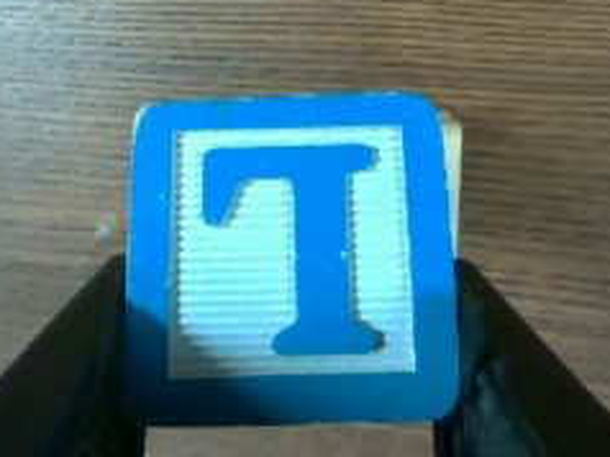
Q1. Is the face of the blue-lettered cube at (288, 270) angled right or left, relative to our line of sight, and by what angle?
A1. Left by 2°

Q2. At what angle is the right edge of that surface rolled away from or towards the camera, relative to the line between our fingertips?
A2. Towards the camera by 2°

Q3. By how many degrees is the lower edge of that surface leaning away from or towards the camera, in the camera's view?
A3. Away from the camera by 3°

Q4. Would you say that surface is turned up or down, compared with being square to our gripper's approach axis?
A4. Up

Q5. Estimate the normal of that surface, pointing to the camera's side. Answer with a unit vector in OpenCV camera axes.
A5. [-0.02, 0.01, -1.00]

